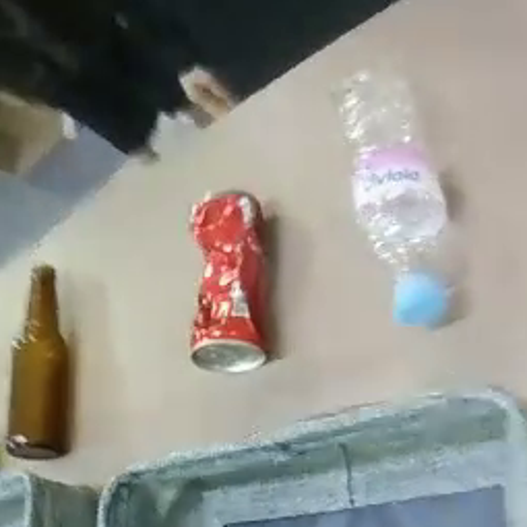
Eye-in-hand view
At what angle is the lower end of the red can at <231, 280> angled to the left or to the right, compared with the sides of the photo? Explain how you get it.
Ends: lower <229, 370>; upper <231, 191>
Result: Left by 1 deg.

